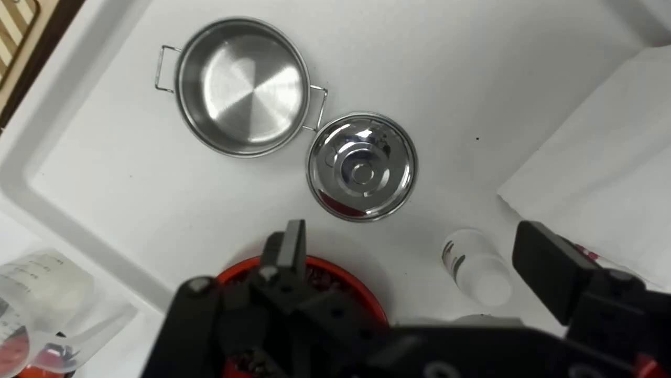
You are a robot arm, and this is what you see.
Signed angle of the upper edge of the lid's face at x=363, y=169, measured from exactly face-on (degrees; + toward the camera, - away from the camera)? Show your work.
Normal (right, down, forward): x=-0.02, y=0.20, z=-0.98
Result: 8

